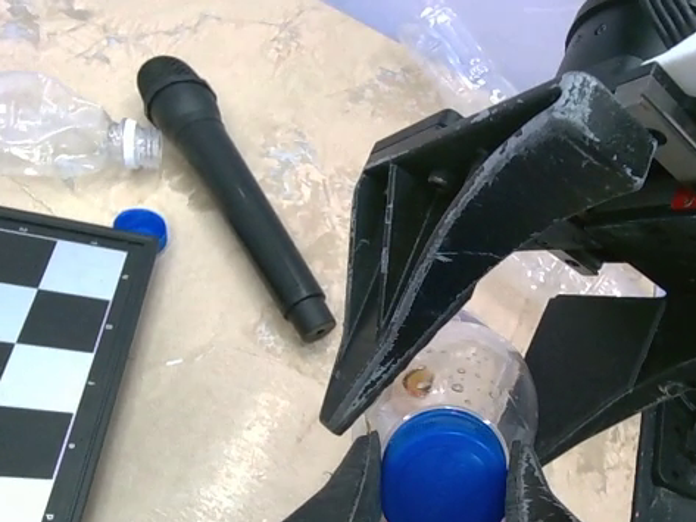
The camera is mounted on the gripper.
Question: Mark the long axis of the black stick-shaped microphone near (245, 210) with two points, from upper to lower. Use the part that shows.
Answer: (151, 58) and (324, 336)

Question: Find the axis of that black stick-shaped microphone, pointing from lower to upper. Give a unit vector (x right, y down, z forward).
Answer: x=-0.49, y=-0.77, z=0.40

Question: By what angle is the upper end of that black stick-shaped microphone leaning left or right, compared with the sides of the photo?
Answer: 32° left

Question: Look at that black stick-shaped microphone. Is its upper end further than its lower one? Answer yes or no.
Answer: yes

